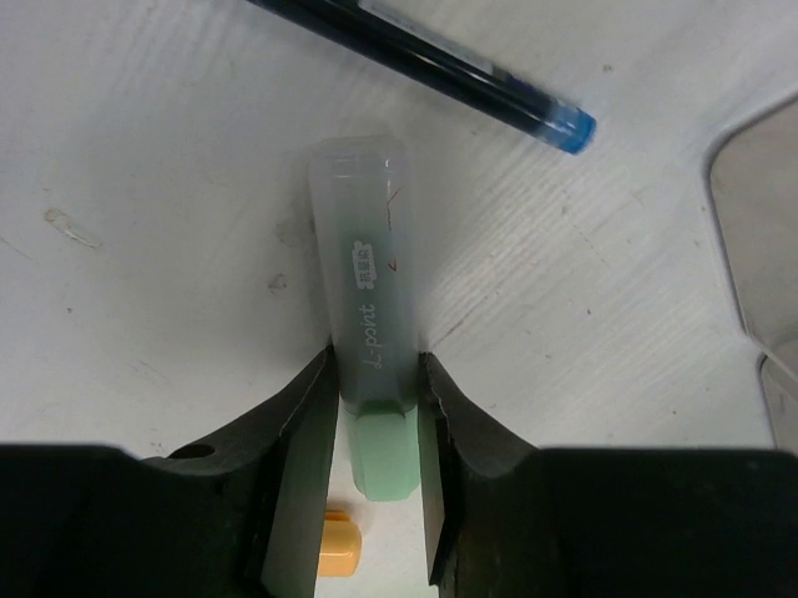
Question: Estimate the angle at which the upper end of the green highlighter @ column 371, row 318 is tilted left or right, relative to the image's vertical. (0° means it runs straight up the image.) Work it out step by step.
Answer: Ends: upper column 357, row 138; lower column 386, row 501
Result: 5 degrees left

